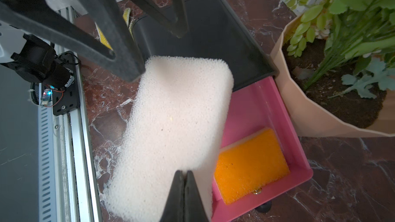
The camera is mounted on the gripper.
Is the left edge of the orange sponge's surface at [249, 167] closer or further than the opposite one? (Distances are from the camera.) Closer
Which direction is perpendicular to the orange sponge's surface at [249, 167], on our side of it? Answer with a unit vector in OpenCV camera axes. [0.13, -0.02, -0.99]
